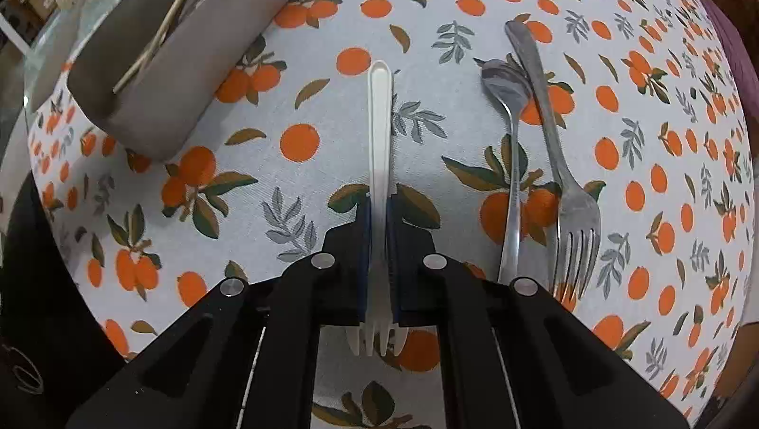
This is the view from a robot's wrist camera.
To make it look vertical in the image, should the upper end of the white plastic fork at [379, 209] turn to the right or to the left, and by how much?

0°

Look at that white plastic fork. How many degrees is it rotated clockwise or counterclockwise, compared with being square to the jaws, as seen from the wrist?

0°

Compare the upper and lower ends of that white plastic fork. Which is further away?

upper

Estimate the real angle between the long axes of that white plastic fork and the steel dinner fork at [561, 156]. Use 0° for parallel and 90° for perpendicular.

3°

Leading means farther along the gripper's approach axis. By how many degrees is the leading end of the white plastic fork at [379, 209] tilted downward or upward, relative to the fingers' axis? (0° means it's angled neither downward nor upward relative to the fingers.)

up by 48°

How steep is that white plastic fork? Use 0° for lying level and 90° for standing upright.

2°

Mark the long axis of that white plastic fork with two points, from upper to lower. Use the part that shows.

[379, 60] and [378, 356]

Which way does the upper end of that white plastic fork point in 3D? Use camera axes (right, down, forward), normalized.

x=0.00, y=-0.98, z=0.19

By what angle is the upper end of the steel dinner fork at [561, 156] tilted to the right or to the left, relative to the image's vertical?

left by 14°

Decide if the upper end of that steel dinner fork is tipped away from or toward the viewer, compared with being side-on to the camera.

away

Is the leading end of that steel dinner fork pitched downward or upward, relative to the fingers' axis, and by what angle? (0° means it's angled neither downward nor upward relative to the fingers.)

up by 45°

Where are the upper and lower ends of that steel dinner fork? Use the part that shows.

[512, 20] and [582, 298]

